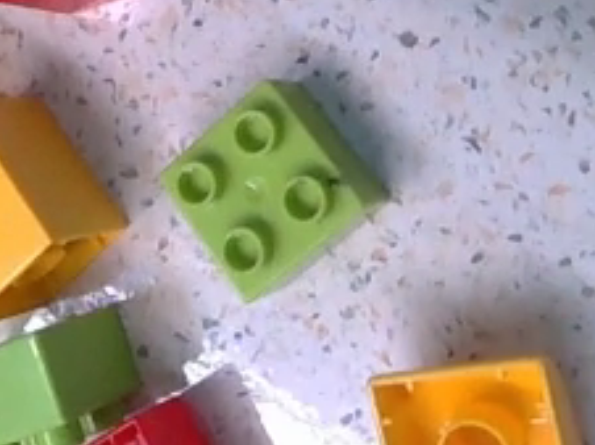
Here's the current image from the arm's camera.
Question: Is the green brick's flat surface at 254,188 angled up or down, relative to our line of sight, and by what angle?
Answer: Down by 2 degrees

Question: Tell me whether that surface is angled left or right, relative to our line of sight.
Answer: Left

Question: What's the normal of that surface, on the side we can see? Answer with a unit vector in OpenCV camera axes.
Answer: (-0.35, 0.06, -0.94)

